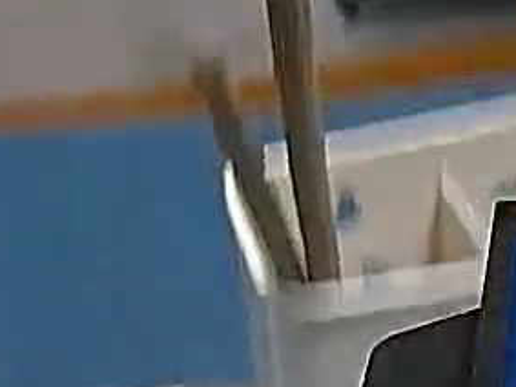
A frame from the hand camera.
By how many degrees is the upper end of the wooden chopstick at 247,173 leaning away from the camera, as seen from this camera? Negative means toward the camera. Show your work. Ends: upper 201,57; lower 296,287
Axis, lower to upper (right, down, forward): x=-0.24, y=-0.58, z=-0.78
Result: -51
